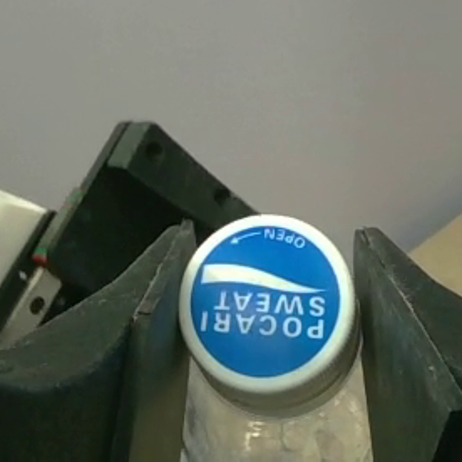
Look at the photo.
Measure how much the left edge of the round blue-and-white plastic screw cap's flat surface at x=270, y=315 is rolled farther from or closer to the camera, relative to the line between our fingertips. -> farther by 5°
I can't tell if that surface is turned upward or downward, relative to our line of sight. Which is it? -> up
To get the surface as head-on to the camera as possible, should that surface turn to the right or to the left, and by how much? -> turn it right by 6°
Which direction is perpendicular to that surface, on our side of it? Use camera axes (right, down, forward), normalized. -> [-0.15, -0.33, -0.93]
